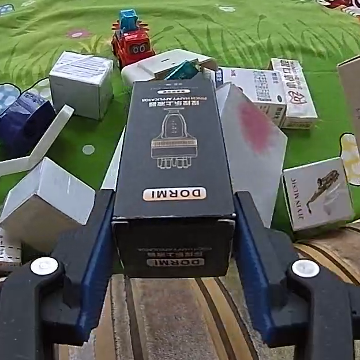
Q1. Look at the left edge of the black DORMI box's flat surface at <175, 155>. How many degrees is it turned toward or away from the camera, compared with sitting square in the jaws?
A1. Away from the camera by 4°

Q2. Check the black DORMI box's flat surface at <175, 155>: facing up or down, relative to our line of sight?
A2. Up

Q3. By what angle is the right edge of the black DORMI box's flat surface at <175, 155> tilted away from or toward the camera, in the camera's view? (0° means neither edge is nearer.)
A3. Toward the camera by 5°

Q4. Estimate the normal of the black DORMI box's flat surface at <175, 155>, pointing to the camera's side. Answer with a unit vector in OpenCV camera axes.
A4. [-0.05, -0.66, -0.75]

